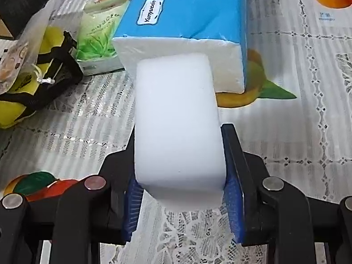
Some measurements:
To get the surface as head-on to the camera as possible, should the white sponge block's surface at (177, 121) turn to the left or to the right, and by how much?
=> Turn it right by 3 degrees
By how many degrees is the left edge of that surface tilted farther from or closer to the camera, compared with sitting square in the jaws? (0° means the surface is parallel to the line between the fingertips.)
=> Farther by 2 degrees
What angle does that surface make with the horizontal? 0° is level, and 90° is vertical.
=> 8 degrees
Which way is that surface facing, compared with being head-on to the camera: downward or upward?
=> Up
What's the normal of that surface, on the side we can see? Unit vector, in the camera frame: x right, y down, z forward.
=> x=-0.05, y=-0.38, z=-0.92
